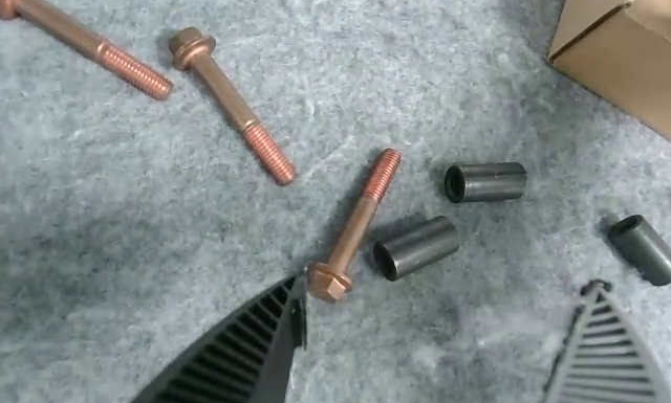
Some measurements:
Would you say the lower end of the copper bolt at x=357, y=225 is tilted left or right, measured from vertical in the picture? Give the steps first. Ends: lower x=319, y=298; upper x=395, y=151
Result: left
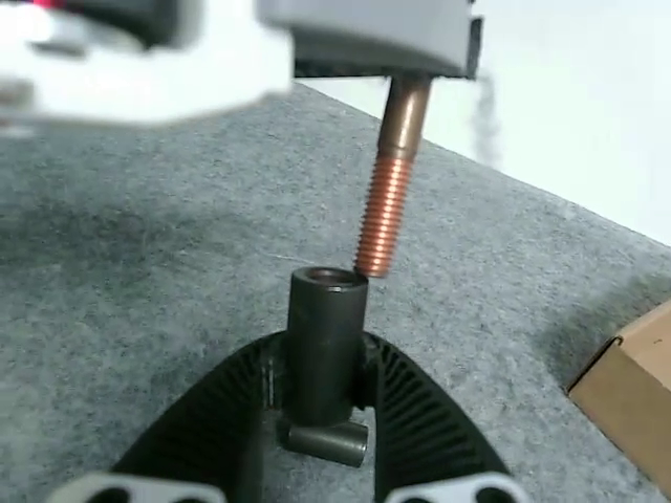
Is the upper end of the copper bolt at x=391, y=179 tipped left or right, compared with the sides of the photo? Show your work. Ends: upper x=412, y=75; lower x=370, y=276
Result: right
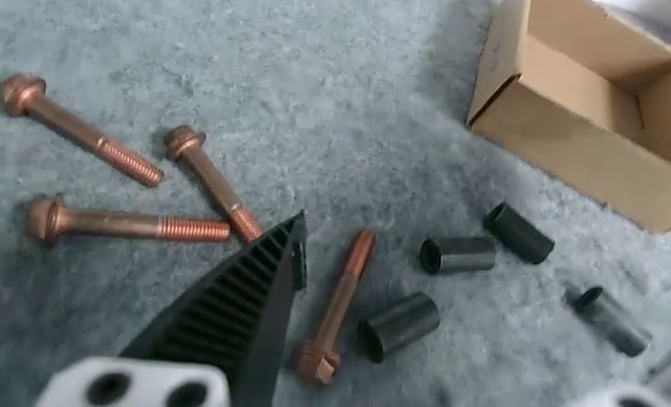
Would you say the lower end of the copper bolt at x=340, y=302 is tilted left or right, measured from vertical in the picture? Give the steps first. Ends: lower x=310, y=381; upper x=368, y=230
Result: left
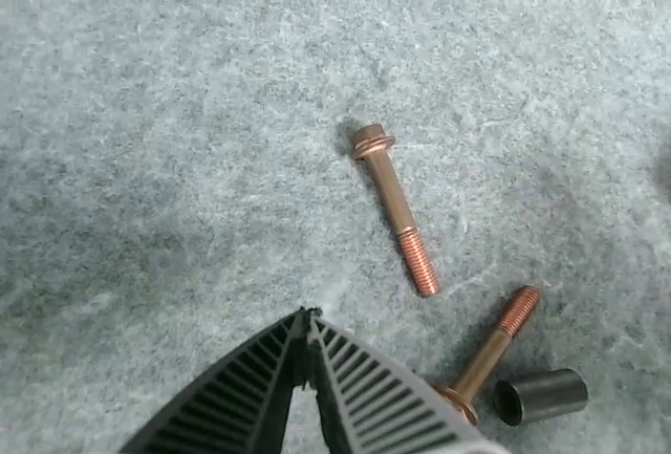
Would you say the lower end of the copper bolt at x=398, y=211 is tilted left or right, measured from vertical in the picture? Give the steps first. Ends: lower x=432, y=295; upper x=364, y=127
Result: right
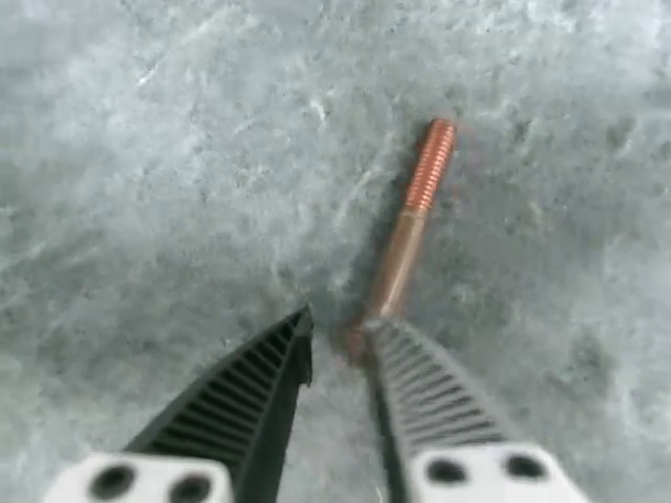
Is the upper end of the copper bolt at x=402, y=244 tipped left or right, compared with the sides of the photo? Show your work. Ends: upper x=449, y=120; lower x=358, y=363
Result: right
